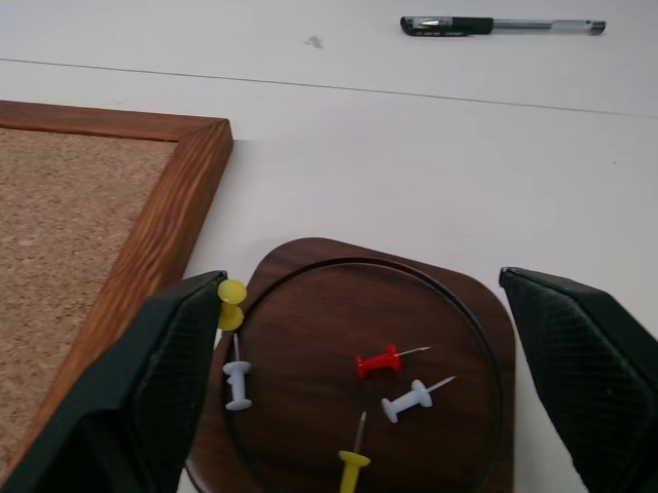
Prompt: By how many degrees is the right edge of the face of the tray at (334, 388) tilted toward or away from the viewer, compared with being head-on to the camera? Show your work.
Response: Normal (right, down, forward): [0.02, -0.60, -0.80]
Result: 2° away from the viewer

